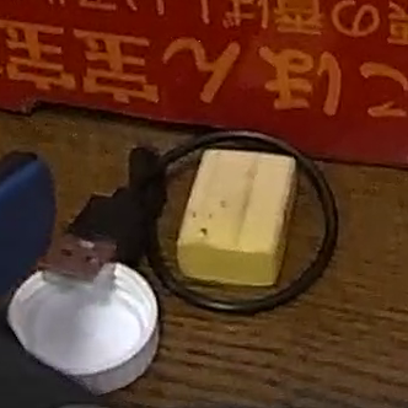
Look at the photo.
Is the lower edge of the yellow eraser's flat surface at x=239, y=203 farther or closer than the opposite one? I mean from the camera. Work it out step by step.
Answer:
Normal (right, down, forward): (-0.10, -0.71, -0.70)
Result: Closer.
